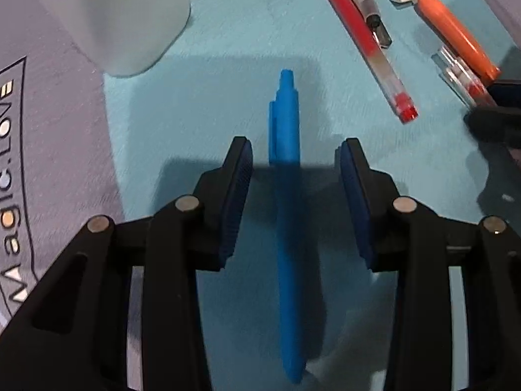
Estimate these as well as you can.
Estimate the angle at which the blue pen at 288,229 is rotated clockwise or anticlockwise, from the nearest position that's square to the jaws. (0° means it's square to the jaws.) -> anticlockwise by 4°
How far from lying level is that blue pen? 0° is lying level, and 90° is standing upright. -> 1°
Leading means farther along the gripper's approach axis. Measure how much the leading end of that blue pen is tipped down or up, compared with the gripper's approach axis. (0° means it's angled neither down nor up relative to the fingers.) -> up by 47°
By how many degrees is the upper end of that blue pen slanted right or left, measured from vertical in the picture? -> left by 3°
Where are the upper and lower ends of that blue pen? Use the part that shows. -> 283,69 and 297,383
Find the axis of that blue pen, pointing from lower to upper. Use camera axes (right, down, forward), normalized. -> (-0.01, -1.00, 0.07)
